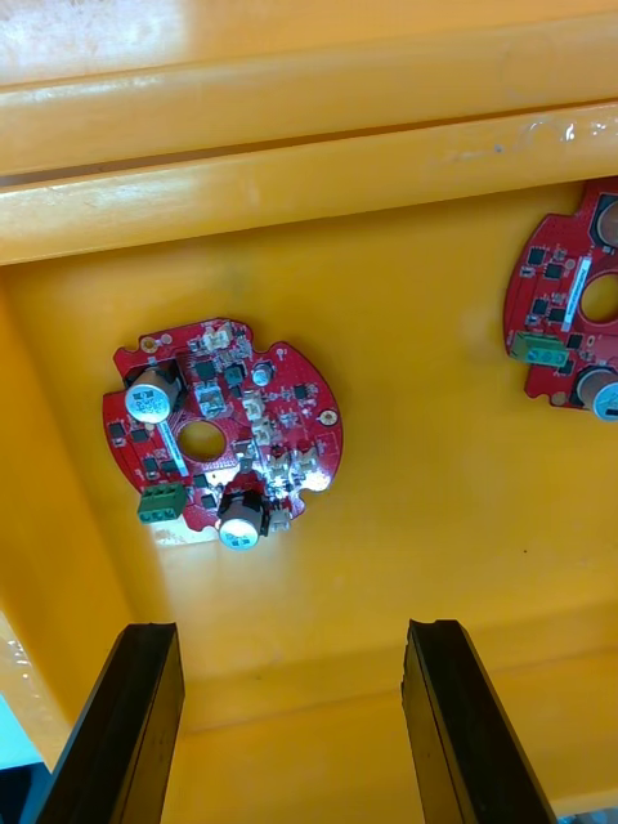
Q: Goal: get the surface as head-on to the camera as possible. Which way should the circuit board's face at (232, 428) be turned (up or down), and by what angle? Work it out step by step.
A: Normal (right, down, forward): (-0.02, 0.48, -0.88)
Result: Turn it up by 31 degrees
